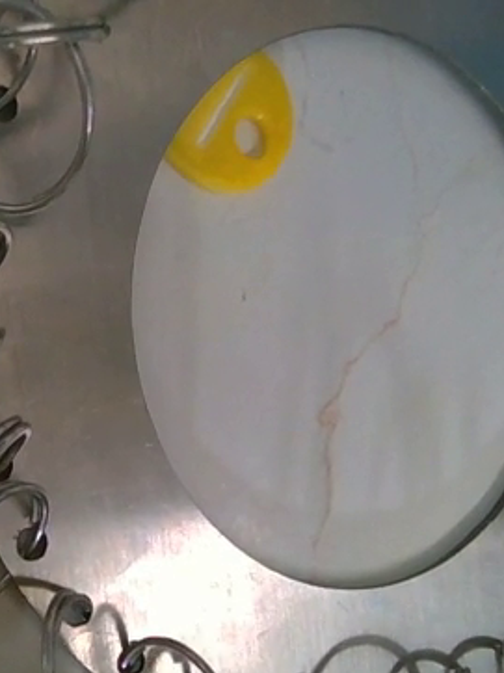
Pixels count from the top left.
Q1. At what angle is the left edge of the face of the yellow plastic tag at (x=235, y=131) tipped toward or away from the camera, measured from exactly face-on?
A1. Toward by 35°

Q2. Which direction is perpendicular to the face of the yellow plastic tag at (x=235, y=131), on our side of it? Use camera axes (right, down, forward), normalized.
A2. x=0.59, y=-0.04, z=-0.81

